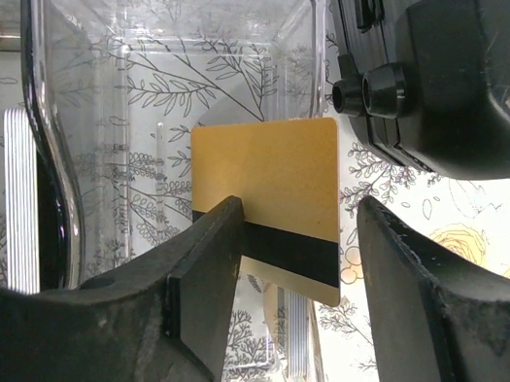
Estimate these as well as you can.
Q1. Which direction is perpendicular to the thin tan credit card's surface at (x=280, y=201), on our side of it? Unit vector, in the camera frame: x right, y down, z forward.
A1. [-0.81, 0.09, -0.58]

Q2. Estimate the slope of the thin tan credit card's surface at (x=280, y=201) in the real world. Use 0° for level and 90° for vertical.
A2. 58°

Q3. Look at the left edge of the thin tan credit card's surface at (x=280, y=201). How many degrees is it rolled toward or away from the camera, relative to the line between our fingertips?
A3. Away from the camera by 47°

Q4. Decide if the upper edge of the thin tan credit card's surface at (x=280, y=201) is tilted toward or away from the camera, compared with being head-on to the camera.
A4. Toward the camera

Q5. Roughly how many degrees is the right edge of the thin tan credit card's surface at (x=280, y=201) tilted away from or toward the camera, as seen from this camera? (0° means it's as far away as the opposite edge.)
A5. Toward the camera by 51°

